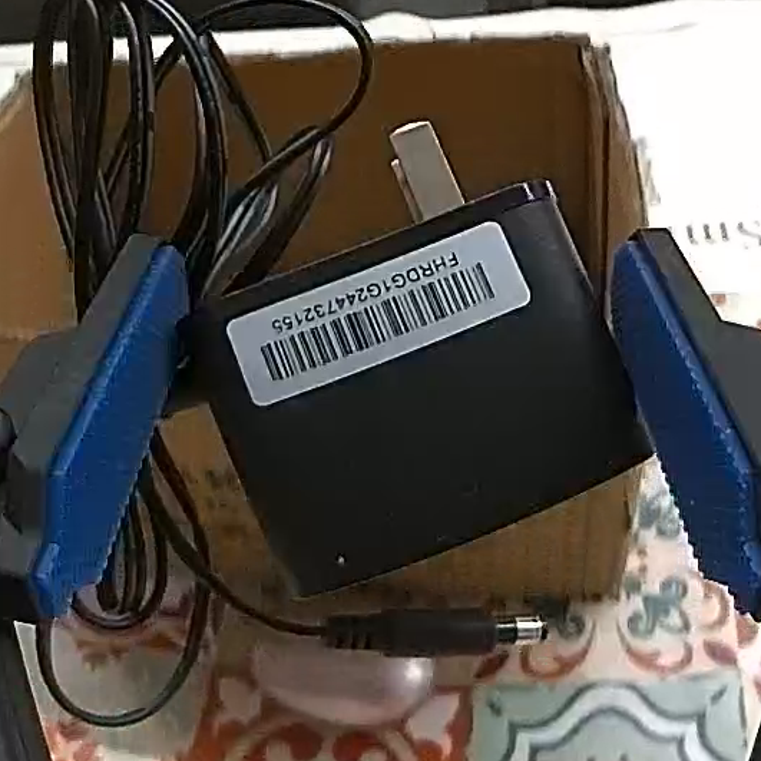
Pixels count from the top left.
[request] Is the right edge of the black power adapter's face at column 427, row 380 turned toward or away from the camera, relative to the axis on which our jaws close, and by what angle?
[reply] 2 deg away
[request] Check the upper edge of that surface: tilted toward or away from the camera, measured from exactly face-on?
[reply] Away
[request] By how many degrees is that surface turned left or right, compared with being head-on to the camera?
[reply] 5 deg right
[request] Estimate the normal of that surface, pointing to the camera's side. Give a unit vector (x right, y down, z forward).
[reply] (0.03, -0.15, -0.99)
